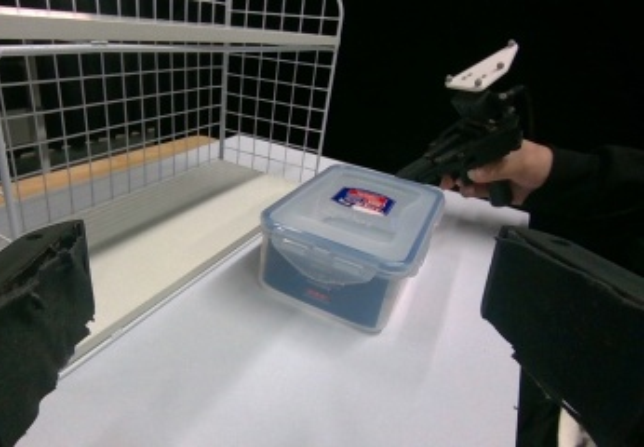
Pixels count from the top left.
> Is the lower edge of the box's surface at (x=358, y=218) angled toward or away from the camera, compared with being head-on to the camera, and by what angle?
toward the camera by 65°
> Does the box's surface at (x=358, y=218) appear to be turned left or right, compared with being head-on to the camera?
right
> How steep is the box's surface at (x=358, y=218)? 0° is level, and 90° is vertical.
1°
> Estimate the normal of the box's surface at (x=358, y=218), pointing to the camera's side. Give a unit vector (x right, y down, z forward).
[0.17, -0.88, -0.45]
